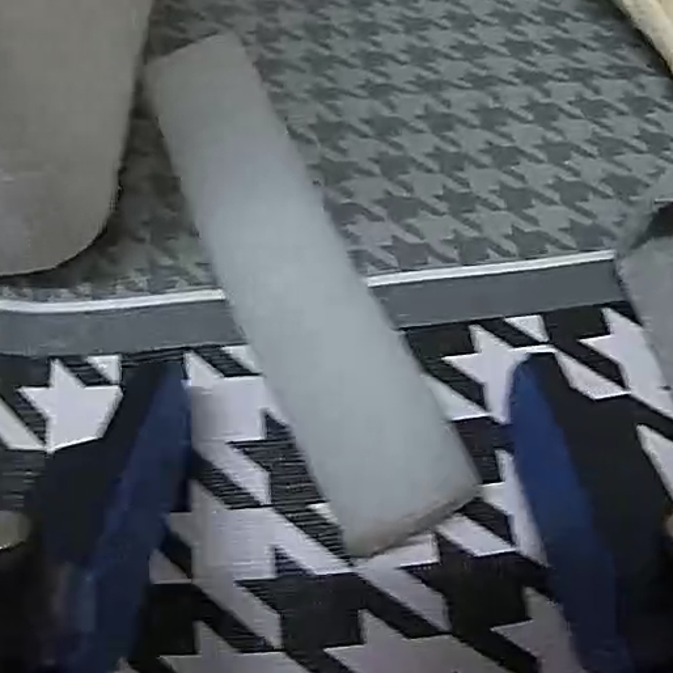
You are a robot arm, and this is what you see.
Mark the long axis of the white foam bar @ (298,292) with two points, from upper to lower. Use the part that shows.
(178,47) and (426,532)
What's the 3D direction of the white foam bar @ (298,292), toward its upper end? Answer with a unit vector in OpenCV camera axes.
x=-0.43, y=-0.81, z=0.40
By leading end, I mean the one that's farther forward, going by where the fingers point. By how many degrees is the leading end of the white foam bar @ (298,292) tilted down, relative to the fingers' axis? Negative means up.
-36
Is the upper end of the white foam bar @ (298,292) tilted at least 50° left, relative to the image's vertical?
no
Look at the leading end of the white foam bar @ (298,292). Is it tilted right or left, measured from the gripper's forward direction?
left
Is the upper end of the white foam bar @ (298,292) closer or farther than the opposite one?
farther
